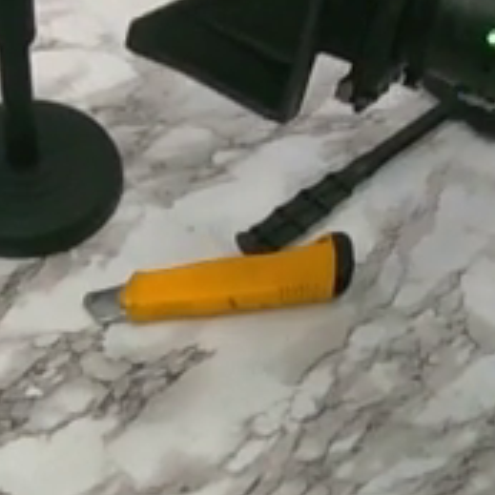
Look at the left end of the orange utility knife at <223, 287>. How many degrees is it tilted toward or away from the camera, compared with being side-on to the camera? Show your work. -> Ends: left <87, 306>; right <356, 268>
Axis, right to left (right, down, forward): (-0.99, 0.13, -0.08)
Result: toward by 3 degrees
